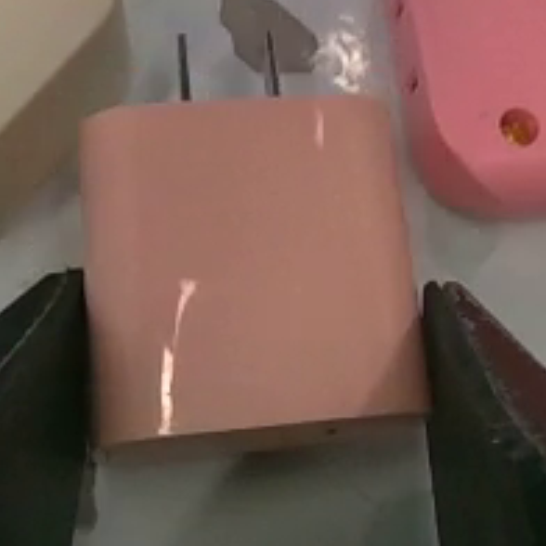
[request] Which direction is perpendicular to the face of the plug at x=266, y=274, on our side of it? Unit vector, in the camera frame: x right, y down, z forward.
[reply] (0.11, -0.25, -0.96)
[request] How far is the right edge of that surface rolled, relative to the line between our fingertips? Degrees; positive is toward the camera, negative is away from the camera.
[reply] -8
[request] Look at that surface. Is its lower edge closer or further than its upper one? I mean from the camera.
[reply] closer
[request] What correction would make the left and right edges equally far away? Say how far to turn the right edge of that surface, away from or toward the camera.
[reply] turn it toward the camera by 6 deg
